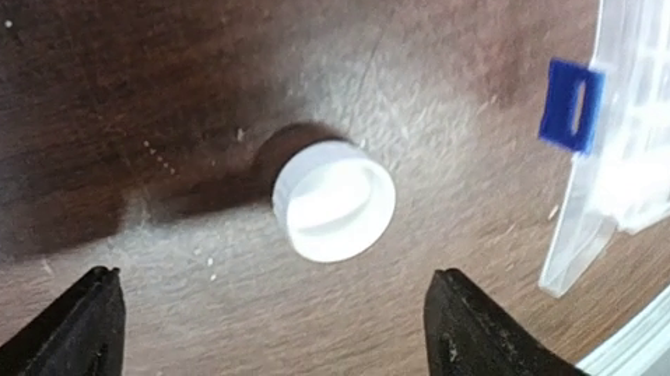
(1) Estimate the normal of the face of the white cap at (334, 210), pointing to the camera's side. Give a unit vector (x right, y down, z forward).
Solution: [0.45, 0.37, -0.81]
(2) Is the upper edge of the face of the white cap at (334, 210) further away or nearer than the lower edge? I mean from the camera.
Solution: nearer
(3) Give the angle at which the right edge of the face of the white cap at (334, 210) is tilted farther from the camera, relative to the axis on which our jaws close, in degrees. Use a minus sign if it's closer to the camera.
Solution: 20
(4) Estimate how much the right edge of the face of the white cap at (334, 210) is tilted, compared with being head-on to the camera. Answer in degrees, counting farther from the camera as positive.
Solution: 29
